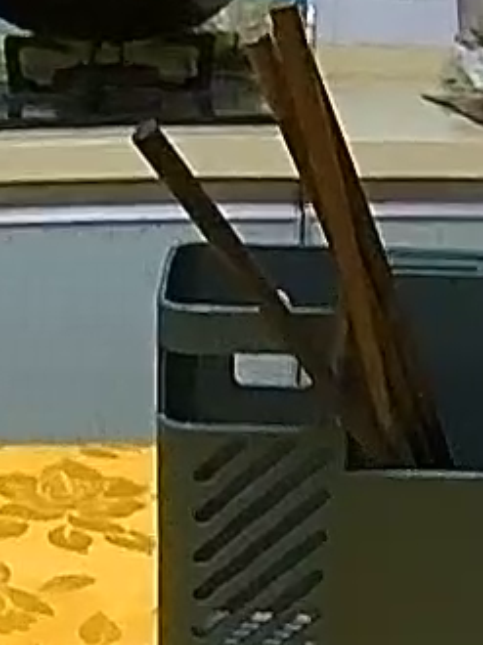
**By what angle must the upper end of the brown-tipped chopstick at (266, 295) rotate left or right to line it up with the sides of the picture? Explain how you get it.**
Ends: upper (138, 127); lower (391, 466)
Result: turn it 37 degrees right

